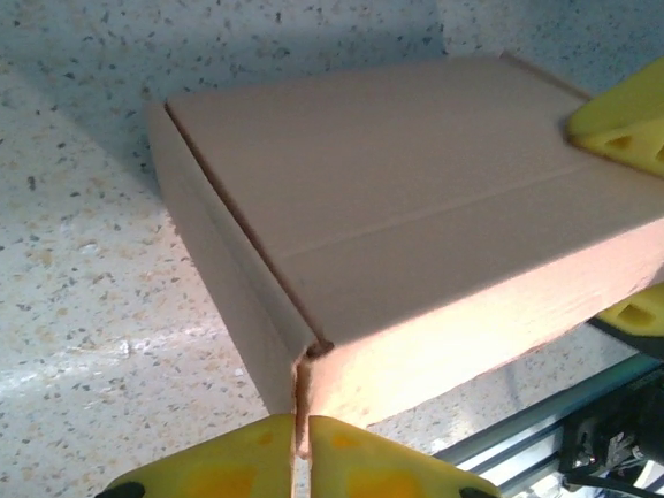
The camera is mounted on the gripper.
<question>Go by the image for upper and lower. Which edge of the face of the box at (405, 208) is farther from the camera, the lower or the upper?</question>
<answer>the upper edge</answer>
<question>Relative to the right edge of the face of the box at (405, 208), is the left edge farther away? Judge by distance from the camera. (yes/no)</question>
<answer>no</answer>
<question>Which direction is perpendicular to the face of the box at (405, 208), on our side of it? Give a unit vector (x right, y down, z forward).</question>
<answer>x=0.12, y=-0.74, z=-0.66</answer>
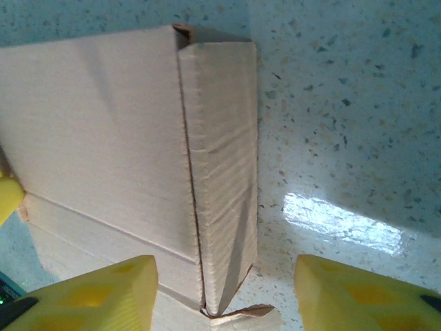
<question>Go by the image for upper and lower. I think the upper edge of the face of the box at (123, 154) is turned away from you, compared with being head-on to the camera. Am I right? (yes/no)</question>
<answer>no</answer>
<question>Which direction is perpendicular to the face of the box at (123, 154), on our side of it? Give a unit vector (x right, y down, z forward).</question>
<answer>x=-0.52, y=0.35, z=-0.78</answer>
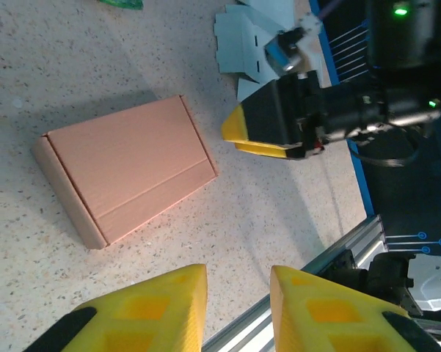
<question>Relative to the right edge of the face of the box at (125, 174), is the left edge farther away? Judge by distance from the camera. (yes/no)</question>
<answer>no</answer>
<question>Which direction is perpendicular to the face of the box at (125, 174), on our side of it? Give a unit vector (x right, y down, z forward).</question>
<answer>x=0.66, y=-0.17, z=-0.74</answer>
